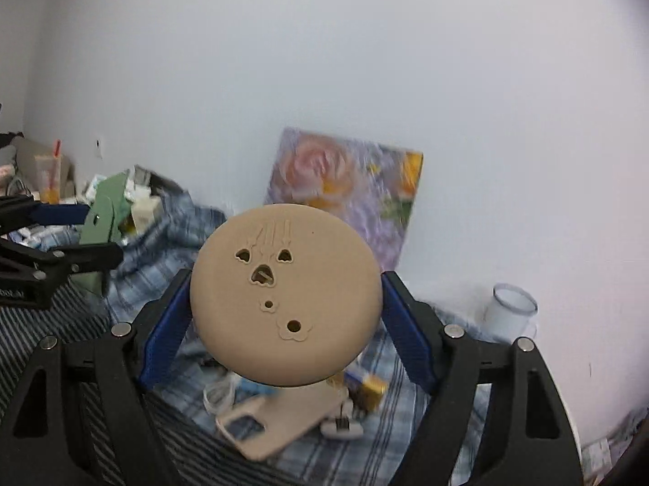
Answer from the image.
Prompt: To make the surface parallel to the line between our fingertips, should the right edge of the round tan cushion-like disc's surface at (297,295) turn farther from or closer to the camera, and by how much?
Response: Turn it 1° closer to the camera.

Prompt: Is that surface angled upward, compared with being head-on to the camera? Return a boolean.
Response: True

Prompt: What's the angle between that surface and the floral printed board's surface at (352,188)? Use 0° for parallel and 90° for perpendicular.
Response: 43°.

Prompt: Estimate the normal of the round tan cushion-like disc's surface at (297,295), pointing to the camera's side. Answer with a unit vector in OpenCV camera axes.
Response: (0.14, -0.51, -0.85)

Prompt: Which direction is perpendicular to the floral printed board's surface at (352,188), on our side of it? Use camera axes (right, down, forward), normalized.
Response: (-0.30, 0.06, -0.95)

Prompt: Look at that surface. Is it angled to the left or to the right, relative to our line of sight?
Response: Left.

